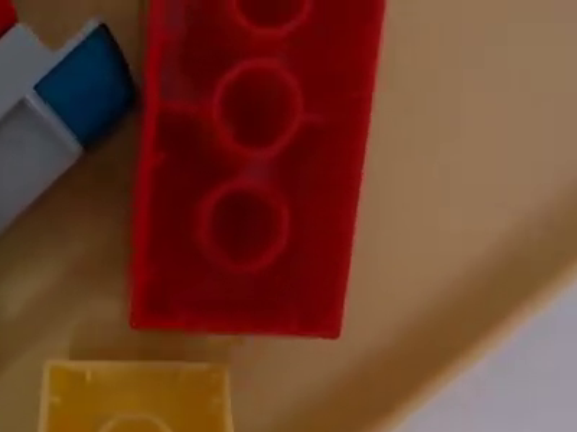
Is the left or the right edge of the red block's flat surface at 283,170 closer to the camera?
the left edge
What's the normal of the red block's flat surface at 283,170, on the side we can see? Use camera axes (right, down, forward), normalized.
(0.30, -0.05, -0.95)
